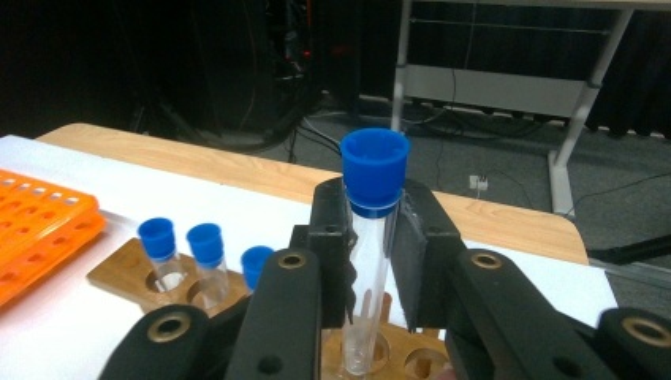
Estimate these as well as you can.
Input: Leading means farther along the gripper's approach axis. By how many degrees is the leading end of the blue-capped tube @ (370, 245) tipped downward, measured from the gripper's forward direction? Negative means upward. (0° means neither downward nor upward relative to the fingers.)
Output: 71
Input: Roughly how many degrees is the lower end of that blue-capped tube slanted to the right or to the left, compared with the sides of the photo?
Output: To the left by 3°
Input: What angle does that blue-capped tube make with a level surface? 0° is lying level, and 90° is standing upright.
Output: 89°
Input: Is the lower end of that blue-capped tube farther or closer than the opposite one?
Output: Farther
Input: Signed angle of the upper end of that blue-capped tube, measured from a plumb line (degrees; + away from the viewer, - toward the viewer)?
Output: -1
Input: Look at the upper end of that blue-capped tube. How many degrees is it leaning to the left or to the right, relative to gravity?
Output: 0°
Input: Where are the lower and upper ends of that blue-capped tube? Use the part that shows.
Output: (362, 375) and (376, 128)
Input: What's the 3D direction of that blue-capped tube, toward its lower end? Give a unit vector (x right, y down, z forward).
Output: [0.02, 0.80, 0.61]
